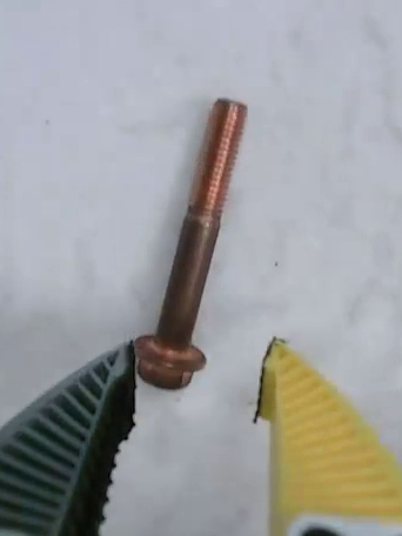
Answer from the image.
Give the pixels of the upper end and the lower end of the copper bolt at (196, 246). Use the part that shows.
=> (233, 101) and (160, 386)
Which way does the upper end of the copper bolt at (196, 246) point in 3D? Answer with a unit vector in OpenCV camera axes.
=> (0.25, -0.96, -0.14)
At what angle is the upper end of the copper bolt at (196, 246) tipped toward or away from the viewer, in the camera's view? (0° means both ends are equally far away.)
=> 7° toward the viewer
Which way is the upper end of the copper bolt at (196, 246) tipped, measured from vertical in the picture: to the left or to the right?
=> to the right
